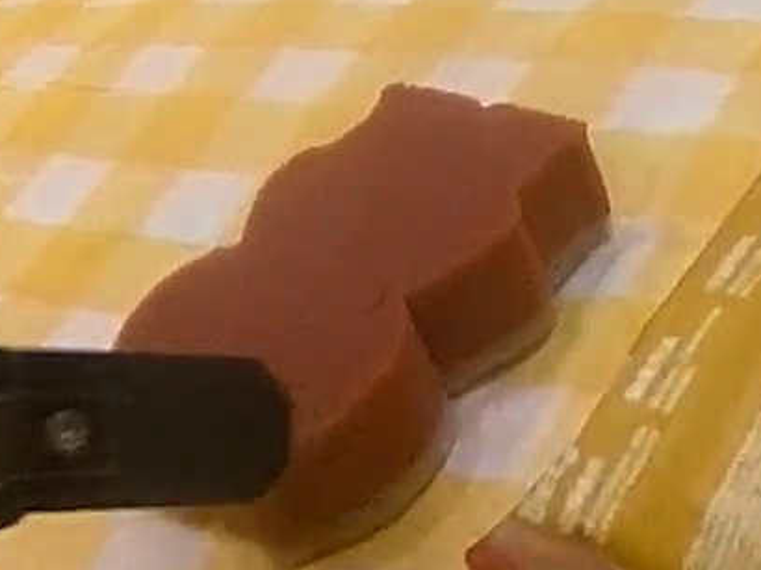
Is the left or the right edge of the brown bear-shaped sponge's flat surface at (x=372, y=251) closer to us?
right
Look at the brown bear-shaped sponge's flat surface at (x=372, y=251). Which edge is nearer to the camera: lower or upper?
lower
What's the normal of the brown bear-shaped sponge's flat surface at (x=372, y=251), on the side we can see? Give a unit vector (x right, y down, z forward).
[-0.32, -0.73, -0.61]
